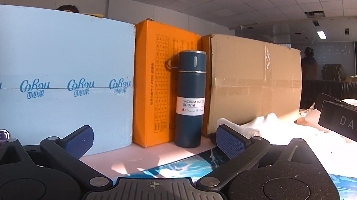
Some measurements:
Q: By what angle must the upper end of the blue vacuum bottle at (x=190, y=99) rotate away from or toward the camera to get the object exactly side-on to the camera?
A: Turn it away from the camera by 7 degrees
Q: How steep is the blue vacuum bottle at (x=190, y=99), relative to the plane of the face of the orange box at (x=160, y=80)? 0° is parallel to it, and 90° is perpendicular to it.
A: 2 degrees
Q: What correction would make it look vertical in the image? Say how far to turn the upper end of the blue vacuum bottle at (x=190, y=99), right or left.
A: Turn it left by 4 degrees
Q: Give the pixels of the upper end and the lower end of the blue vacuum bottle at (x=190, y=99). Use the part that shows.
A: (x=193, y=50) and (x=186, y=147)
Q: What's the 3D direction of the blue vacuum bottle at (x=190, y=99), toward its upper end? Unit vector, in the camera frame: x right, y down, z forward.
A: (0.05, -0.99, -0.13)
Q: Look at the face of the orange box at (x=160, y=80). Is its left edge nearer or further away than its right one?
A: Nearer
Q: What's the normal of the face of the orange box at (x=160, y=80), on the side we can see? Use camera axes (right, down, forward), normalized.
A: (0.72, 0.09, -0.69)
